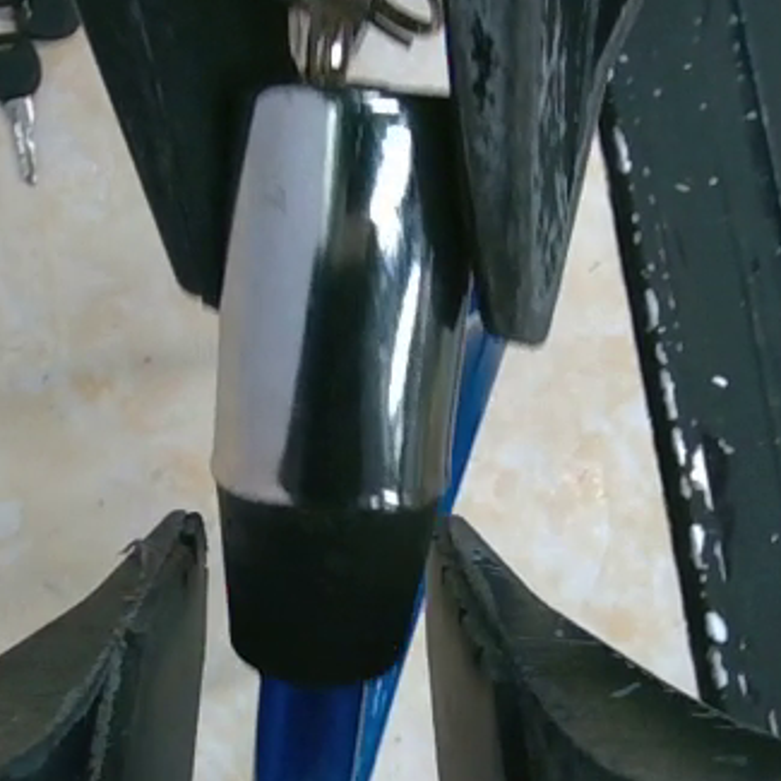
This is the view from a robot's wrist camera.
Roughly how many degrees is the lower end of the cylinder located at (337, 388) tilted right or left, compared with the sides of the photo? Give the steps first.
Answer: Ends: lower (314, 684); upper (360, 88)
Result: 4° left
